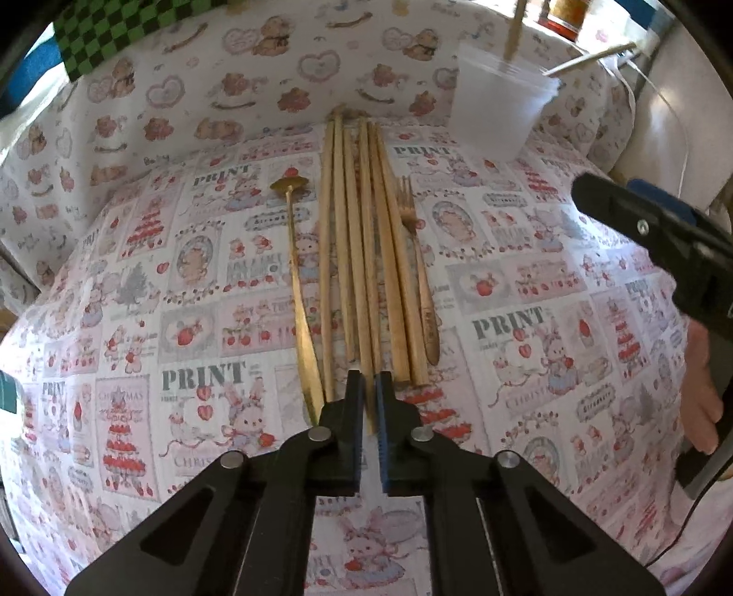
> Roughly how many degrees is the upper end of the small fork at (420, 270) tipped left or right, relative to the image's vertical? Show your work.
Ends: upper (400, 176); lower (435, 365)
Result: Left by 11°
